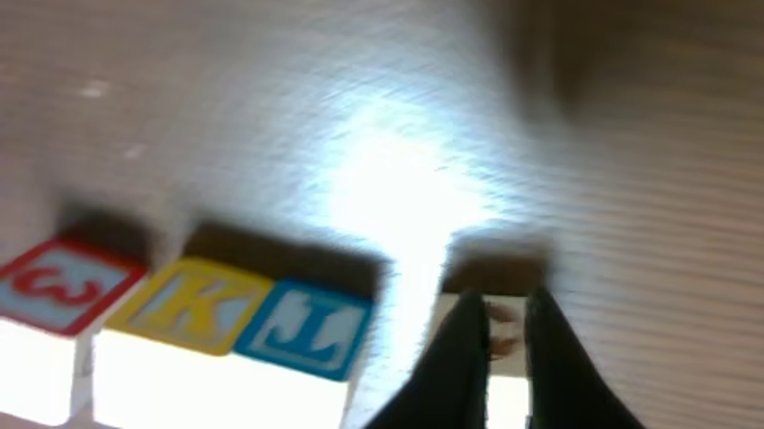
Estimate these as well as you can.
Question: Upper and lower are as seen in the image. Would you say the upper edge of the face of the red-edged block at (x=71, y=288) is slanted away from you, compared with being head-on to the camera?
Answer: yes

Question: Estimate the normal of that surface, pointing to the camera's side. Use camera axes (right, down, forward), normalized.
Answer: (0.23, -0.79, -0.57)

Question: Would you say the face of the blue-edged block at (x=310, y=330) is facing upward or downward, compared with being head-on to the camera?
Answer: upward

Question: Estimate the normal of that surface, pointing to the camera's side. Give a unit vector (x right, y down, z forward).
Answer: (0.18, -0.78, -0.60)

